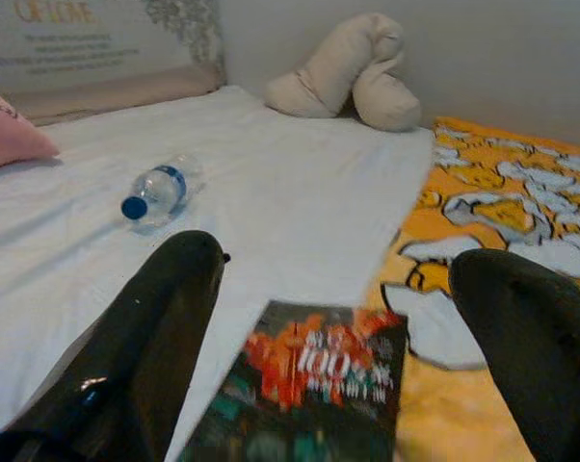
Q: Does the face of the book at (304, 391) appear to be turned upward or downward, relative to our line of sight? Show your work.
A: Normal (right, down, forward): (-0.08, -0.85, -0.52)
Result: upward
